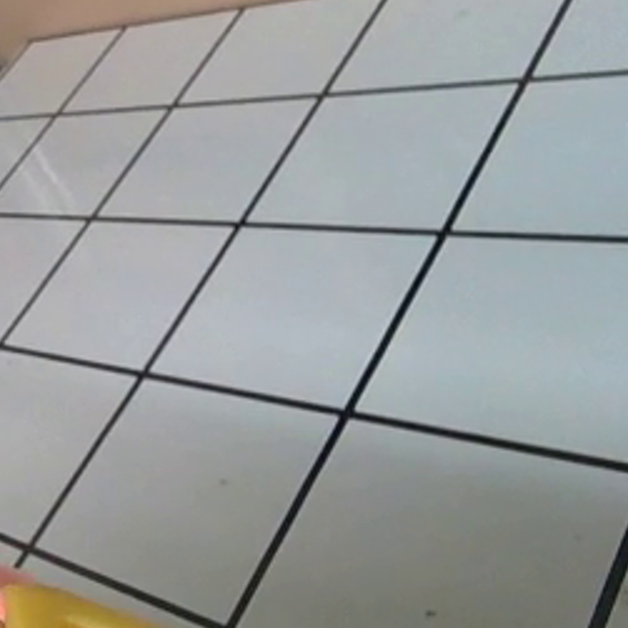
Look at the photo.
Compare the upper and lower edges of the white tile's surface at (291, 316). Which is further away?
The upper edge
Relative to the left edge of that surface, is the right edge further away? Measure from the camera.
No
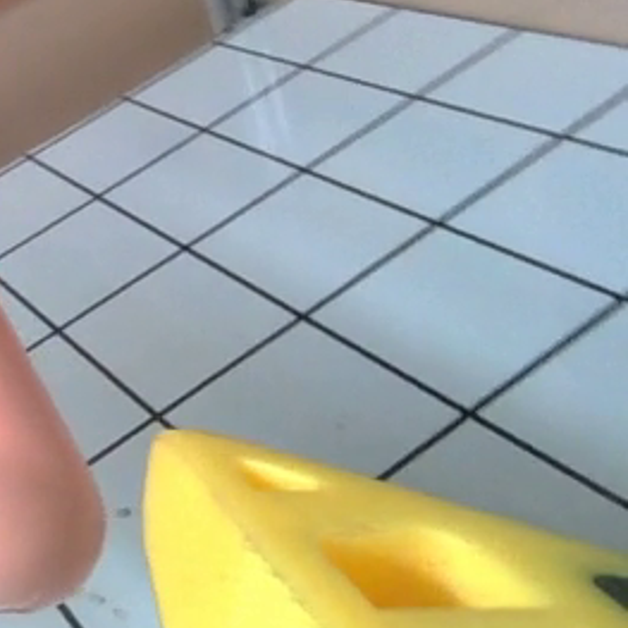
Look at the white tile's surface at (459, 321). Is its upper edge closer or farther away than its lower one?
Farther away
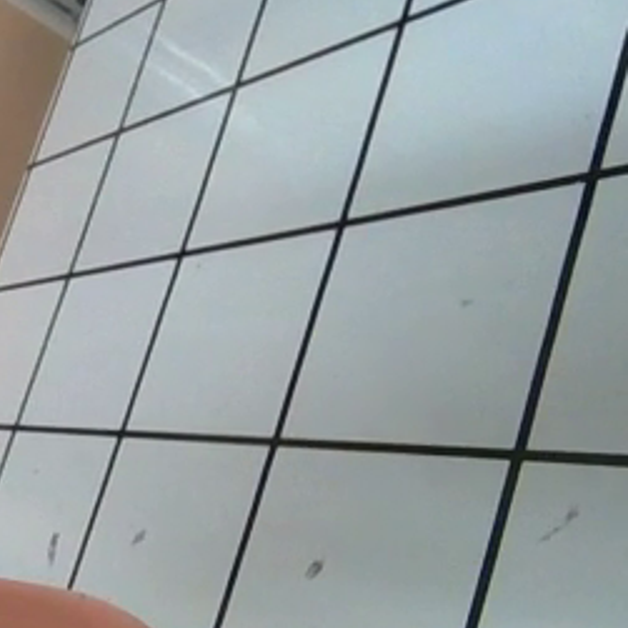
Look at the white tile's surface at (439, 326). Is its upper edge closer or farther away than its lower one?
Farther away
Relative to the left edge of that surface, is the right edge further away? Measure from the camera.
No
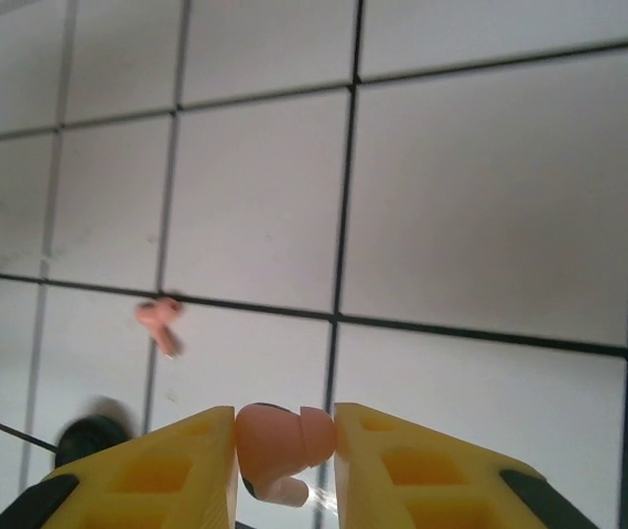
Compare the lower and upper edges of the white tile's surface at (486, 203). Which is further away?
The upper edge
